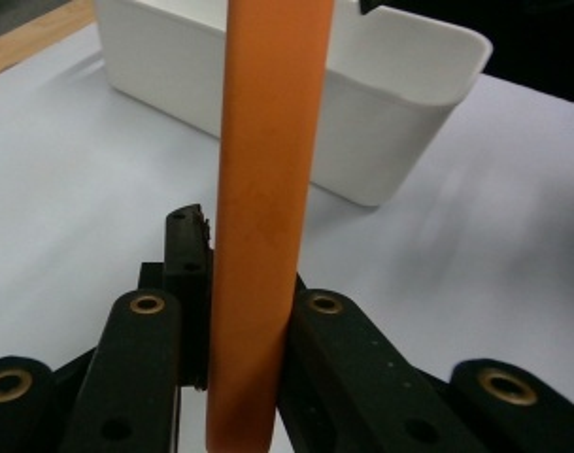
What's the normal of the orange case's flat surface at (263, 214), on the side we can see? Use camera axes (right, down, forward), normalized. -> [0.15, 0.34, -0.93]
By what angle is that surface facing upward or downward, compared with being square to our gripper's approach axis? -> Down by 2 deg.
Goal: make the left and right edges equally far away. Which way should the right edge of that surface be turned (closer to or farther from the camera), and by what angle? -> Turn it closer to the camera by 6 deg.
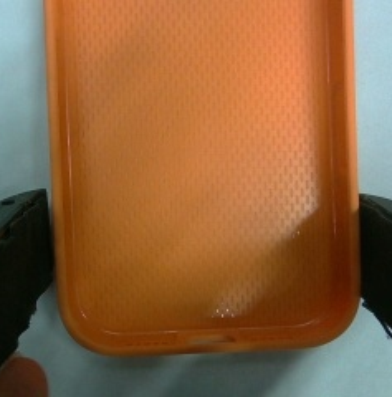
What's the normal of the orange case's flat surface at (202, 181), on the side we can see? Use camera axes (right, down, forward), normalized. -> [0.07, 0.00, -1.00]
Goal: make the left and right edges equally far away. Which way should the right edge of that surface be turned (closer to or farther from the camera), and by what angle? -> Turn it closer to the camera by 5 deg.
